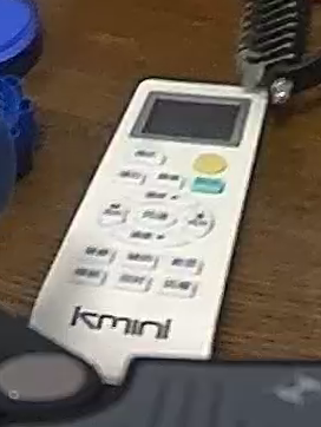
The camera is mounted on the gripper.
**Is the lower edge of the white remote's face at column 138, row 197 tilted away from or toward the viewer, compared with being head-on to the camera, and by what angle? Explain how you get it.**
Normal (right, down, forward): (-0.05, -0.78, -0.62)
Result: toward the viewer by 52 degrees

